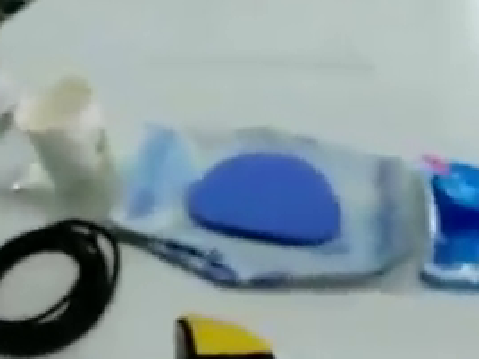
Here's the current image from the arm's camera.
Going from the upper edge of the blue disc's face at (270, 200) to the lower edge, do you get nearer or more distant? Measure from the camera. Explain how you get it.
Normal (right, down, forward): (-0.02, -0.67, -0.75)
Result: nearer
